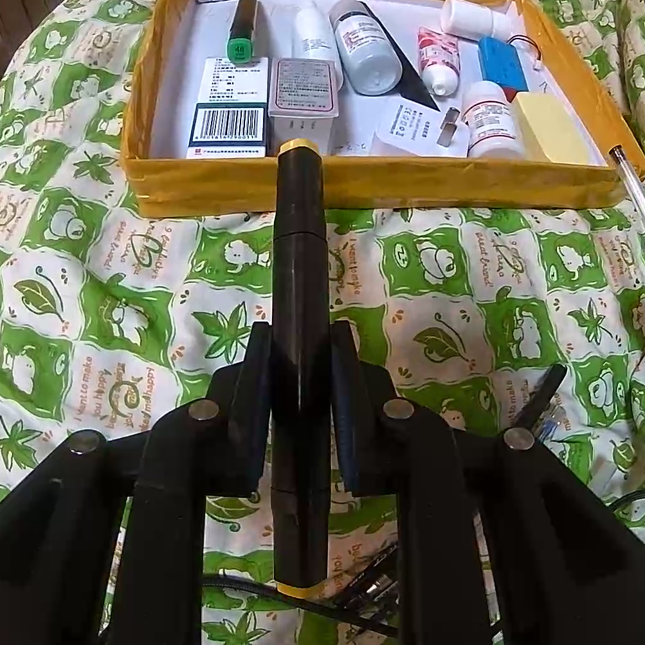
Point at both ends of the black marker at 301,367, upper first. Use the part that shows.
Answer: 300,142 and 302,587
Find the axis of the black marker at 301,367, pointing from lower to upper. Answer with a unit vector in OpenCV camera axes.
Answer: [-0.02, -0.98, 0.19]
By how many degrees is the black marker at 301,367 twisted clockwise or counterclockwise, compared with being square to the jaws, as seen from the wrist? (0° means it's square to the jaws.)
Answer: 0°
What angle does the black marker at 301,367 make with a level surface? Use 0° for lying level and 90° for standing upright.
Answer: 8°
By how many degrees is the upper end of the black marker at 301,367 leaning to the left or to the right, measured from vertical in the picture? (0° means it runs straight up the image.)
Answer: 0°
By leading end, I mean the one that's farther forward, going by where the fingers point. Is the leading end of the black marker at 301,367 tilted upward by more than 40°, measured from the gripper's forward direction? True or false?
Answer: True
